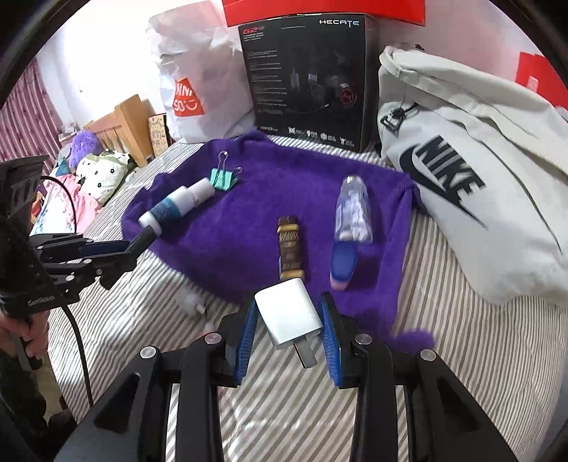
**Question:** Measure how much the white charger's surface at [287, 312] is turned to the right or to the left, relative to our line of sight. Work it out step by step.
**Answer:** Normal (right, down, forward): (-0.07, -0.57, -0.82)
Result: 3 deg to the left

